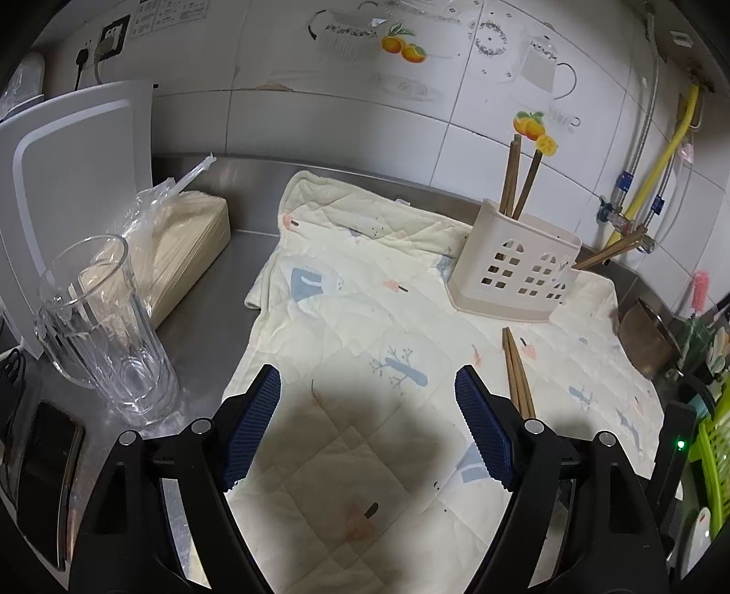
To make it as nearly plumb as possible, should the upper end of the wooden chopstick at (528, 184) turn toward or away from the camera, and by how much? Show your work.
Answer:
Ends: upper (539, 150); lower (514, 219)
Axis, lower to upper (right, down, forward): x=-0.07, y=-0.53, z=-0.85
Up: x=0.22, y=-0.75, z=-0.62
Result: turn it away from the camera by 24 degrees
